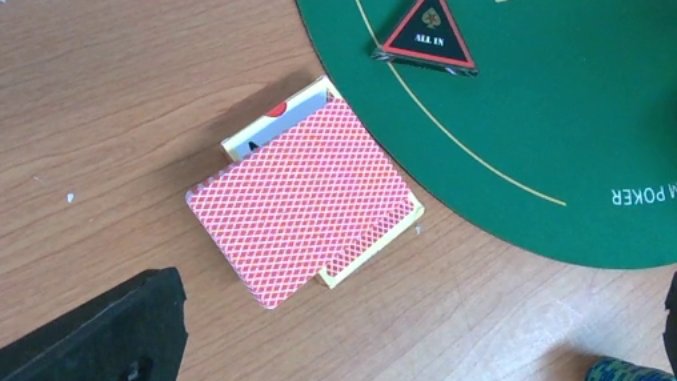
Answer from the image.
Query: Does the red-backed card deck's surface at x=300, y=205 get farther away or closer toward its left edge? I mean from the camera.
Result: Closer
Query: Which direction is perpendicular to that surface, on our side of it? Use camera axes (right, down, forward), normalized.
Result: x=0.21, y=-0.10, z=-0.97
